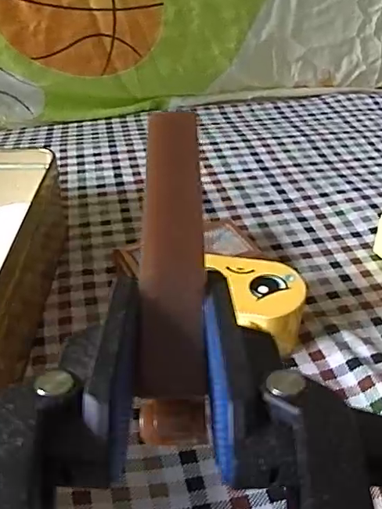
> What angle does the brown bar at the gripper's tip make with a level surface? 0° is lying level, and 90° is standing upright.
22°
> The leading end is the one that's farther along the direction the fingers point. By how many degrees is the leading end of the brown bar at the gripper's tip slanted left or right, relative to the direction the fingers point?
Right by 1°
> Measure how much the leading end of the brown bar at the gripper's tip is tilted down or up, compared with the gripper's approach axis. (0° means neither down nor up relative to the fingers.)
Up by 35°
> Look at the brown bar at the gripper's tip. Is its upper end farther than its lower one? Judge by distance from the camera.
Yes
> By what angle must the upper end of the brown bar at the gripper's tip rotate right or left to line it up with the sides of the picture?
Turn it left by 1°
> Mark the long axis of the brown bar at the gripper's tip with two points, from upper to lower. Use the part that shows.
[172, 112] and [169, 397]
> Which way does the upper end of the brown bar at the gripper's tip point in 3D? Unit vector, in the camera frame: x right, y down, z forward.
x=-0.01, y=-0.87, z=0.49
